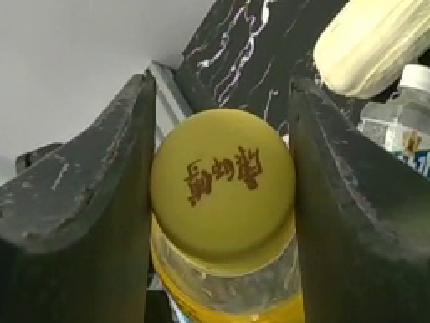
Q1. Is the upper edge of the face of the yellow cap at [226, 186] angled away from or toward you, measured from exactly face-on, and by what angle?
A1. away from me by 10 deg

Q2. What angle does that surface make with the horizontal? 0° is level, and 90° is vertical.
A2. 50 deg

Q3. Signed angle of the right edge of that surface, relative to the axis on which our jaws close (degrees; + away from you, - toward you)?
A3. 2

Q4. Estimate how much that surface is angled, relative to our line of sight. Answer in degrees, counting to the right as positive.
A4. 1

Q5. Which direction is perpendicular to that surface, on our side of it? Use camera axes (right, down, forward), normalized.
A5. (-0.01, -0.21, -0.98)

